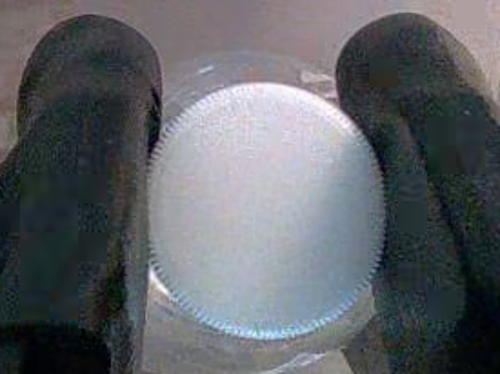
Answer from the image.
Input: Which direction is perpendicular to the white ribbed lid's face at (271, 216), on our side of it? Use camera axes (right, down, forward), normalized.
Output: (0.03, 0.00, -1.00)
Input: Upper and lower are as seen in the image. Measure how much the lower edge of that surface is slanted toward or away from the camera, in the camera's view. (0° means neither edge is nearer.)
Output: Away by 2 degrees.
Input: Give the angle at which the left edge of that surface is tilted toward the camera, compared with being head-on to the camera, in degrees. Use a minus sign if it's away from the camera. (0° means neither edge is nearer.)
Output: 3
